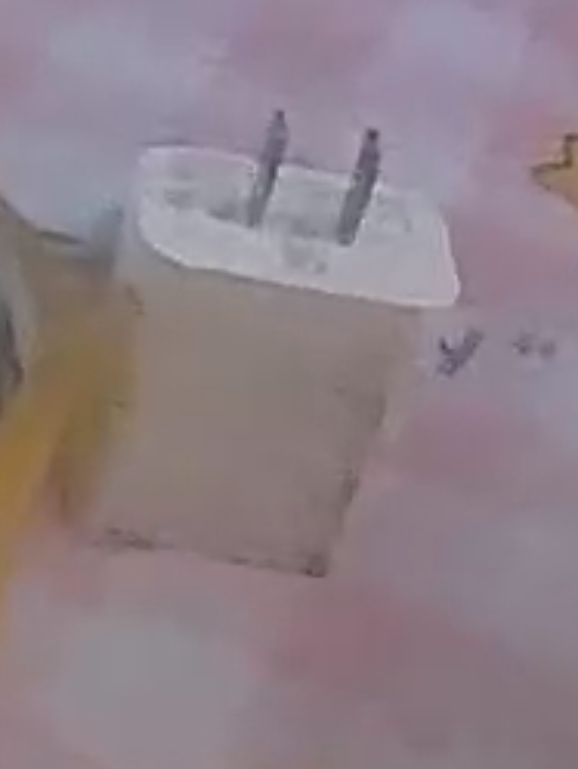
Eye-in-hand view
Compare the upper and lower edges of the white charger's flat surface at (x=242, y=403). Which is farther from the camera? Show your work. Normal (right, down, forward): [0.05, 0.63, -0.78]
Result: lower
